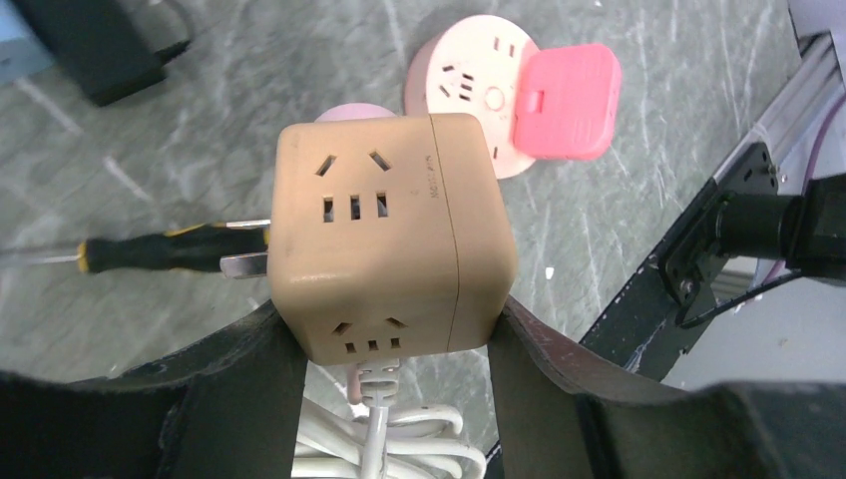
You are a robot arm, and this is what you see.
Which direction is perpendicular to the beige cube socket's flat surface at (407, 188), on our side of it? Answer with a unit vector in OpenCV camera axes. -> (0.05, -0.46, -0.89)
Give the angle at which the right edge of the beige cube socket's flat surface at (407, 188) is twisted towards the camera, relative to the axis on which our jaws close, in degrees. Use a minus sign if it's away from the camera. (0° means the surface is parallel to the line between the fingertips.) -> -2
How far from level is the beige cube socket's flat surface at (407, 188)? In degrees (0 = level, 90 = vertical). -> 40 degrees.
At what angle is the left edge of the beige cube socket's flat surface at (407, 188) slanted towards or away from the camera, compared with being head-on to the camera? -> Towards the camera by 1 degree.
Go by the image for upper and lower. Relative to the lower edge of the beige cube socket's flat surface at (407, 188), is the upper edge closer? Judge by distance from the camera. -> No.
